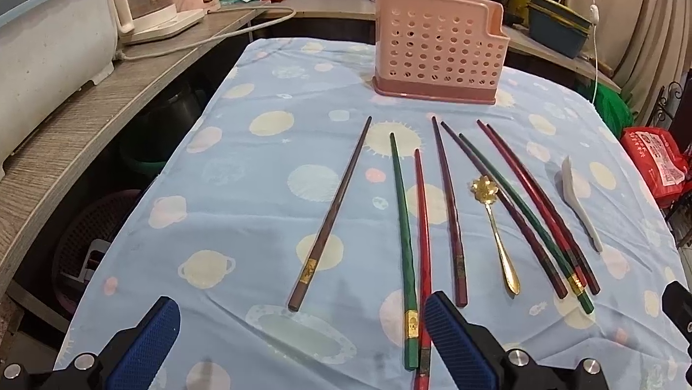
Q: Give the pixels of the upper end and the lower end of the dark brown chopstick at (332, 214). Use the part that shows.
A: (370, 116) and (291, 311)
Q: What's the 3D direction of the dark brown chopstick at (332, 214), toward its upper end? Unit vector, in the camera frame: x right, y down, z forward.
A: x=0.27, y=-0.69, z=0.67
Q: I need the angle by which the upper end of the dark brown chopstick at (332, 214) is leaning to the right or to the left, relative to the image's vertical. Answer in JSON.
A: {"direction": "right", "degrees": 22}
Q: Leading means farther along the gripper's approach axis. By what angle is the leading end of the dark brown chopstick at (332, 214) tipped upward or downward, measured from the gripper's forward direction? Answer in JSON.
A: {"direction": "up", "degrees": 35}
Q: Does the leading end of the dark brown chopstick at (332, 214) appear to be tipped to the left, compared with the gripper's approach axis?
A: Nope
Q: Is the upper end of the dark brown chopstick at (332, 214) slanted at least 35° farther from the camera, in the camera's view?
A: Yep
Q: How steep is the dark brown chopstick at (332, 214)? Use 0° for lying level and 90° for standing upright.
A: 0°
